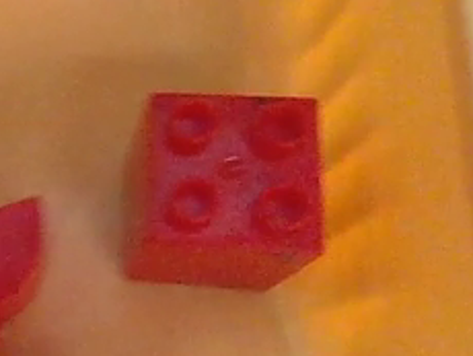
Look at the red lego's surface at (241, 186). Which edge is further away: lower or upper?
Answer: upper
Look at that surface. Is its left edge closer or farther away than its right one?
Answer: closer
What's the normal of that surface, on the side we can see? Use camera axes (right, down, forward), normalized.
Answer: (0.22, -0.23, -0.95)
